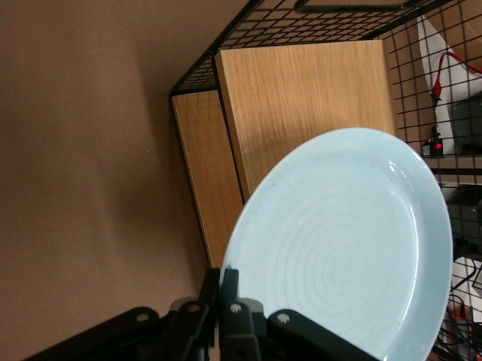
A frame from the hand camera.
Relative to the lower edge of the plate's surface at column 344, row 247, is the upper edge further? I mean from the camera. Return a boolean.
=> false
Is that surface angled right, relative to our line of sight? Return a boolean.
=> true
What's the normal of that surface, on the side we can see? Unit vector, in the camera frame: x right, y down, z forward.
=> x=0.38, y=0.09, z=-0.92
